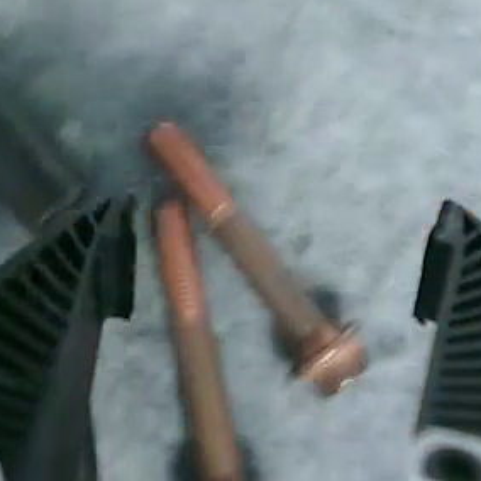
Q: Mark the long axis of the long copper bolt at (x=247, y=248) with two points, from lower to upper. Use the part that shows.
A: (x=346, y=384) and (x=158, y=125)
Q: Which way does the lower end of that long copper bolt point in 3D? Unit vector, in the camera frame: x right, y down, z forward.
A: x=0.59, y=0.80, z=-0.13
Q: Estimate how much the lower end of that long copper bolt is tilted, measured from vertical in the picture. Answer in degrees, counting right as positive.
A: 36
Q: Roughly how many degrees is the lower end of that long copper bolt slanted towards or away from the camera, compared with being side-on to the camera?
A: towards by 7 deg
